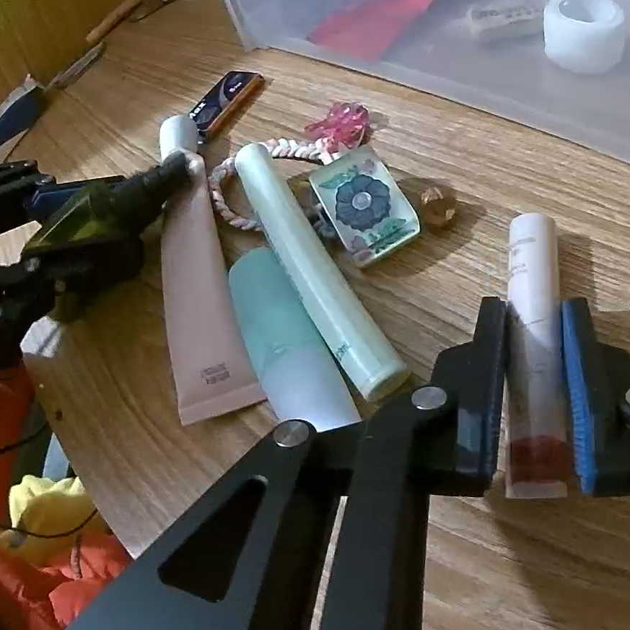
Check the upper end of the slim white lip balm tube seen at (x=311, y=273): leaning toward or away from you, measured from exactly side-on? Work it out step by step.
Ends: upper (x=248, y=144); lower (x=387, y=394)
Axis, lower to upper (right, down, forward): [-0.43, -0.76, 0.49]
Result: Away
